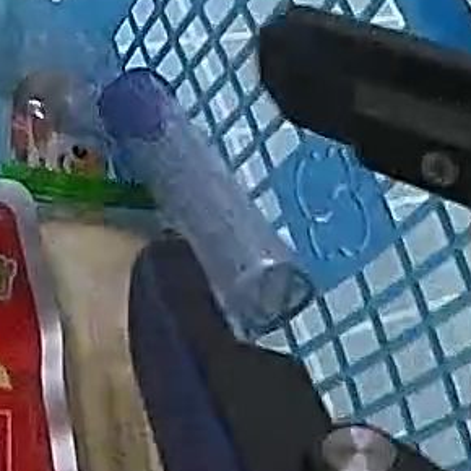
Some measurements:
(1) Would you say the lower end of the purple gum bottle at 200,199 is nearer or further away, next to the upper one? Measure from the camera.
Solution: Nearer
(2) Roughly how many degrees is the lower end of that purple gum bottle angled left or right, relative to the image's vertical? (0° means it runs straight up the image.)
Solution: 35 degrees right
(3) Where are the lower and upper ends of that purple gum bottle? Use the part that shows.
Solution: 285,322 and 113,77
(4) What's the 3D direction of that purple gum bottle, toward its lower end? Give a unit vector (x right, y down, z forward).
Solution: x=0.53, y=0.74, z=-0.41
